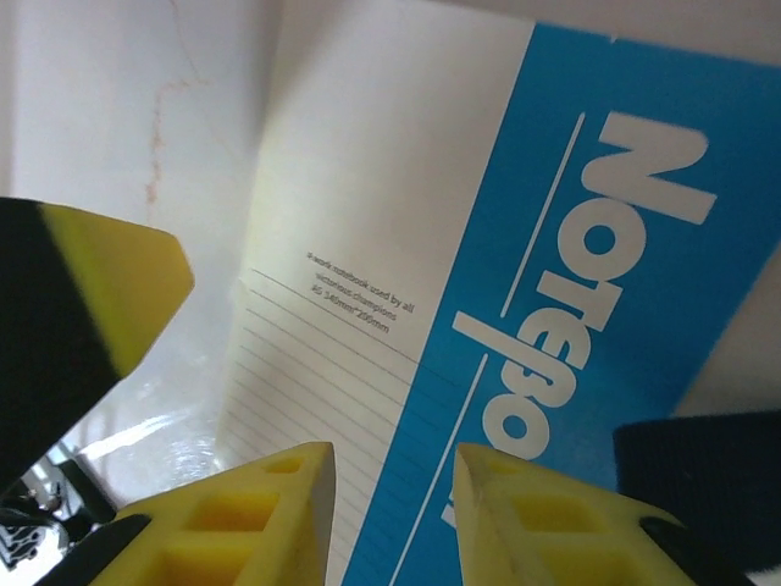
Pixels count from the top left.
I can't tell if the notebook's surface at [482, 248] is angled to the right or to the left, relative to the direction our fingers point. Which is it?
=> to the left
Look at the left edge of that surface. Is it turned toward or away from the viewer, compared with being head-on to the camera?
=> away from the viewer
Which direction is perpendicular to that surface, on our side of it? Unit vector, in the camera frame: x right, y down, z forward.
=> (-0.53, 0.19, -0.82)
